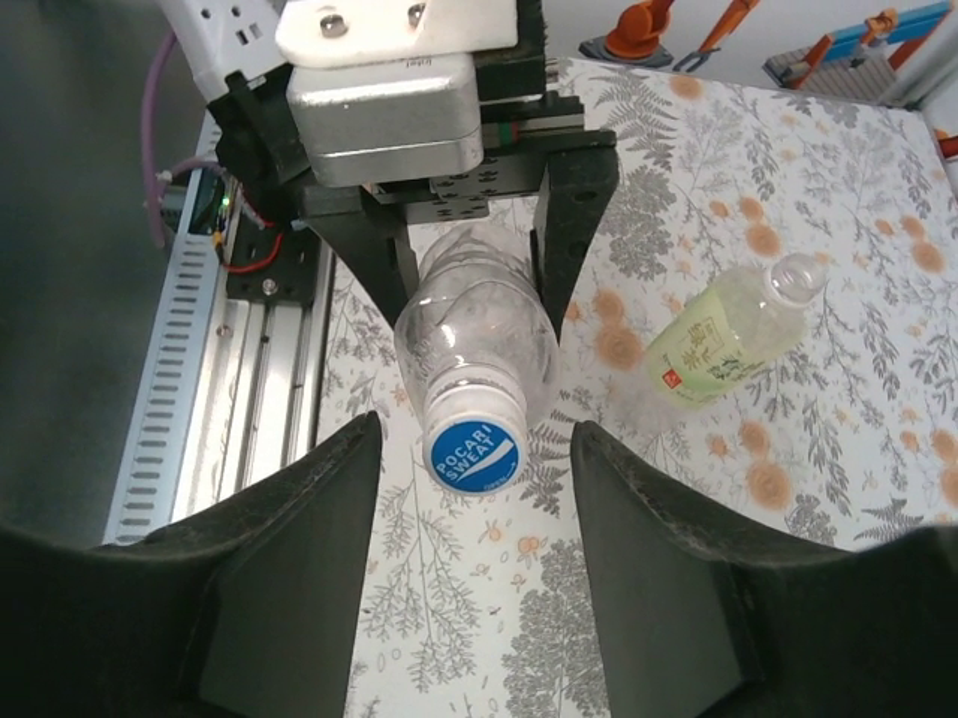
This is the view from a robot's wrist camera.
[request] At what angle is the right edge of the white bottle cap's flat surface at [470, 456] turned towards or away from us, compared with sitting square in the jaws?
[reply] away by 4°
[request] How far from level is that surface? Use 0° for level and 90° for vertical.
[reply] 46°
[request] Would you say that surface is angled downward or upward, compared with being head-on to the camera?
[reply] down
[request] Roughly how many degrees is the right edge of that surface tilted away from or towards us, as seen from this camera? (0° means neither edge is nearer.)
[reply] away by 3°
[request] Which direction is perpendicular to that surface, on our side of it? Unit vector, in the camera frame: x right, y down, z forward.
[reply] x=0.06, y=0.38, z=-0.92
